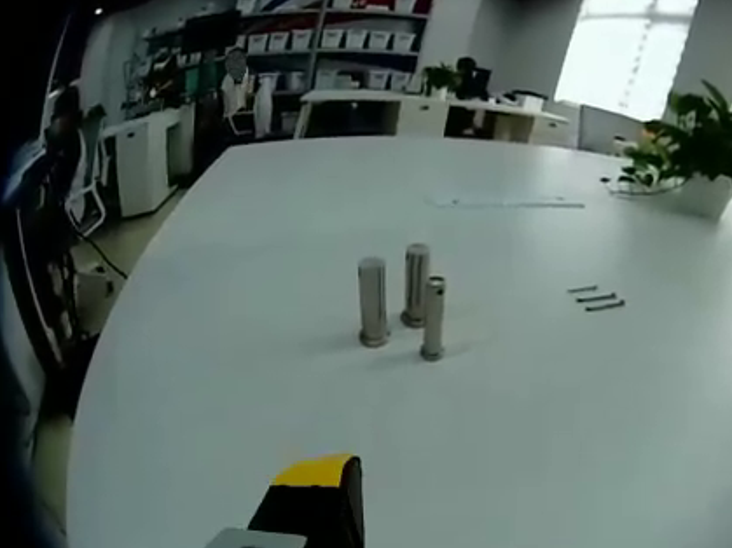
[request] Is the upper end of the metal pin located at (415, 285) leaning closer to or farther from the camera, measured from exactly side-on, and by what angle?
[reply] Closer to the camera by 31 deg.
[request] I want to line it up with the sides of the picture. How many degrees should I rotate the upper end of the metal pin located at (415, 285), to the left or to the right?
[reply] Turn it to the left by 4 deg.
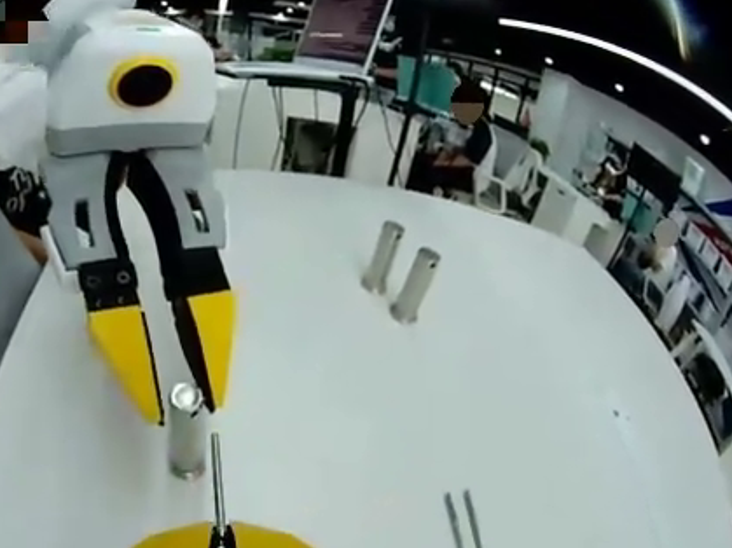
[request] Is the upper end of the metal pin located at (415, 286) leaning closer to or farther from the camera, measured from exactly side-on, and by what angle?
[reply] Closer to the camera by 27 deg.
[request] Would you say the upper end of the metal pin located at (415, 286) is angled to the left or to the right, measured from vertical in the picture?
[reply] To the right.
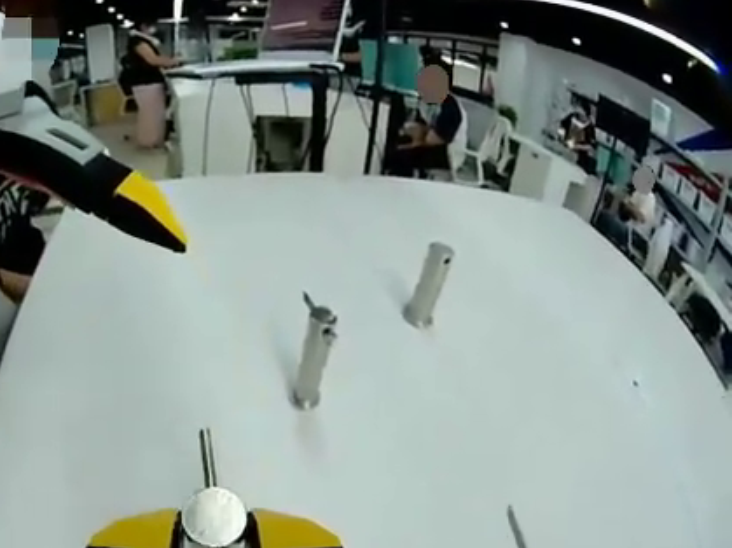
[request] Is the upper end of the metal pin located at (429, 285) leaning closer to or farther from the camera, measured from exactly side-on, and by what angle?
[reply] Closer to the camera by 27 deg.
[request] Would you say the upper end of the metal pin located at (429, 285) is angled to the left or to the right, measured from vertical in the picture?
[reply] To the right.
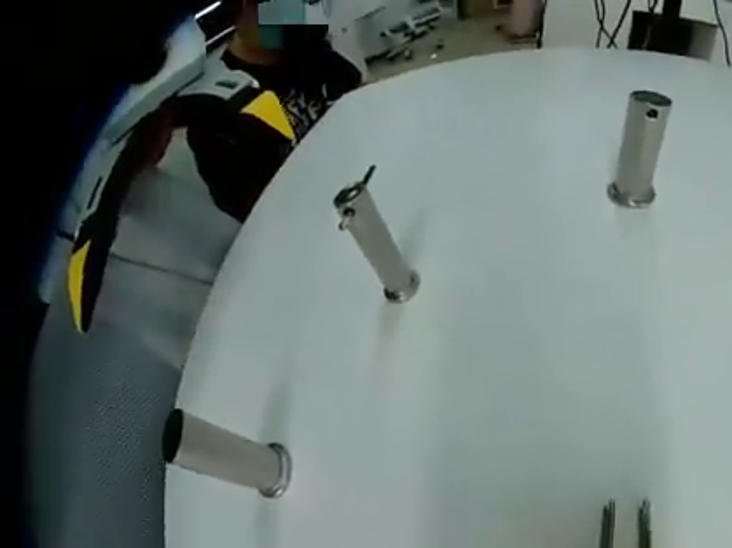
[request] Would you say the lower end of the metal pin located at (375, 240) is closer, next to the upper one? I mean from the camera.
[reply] No.
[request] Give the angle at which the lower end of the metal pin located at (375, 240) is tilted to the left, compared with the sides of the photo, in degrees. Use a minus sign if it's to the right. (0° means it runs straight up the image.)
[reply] -31
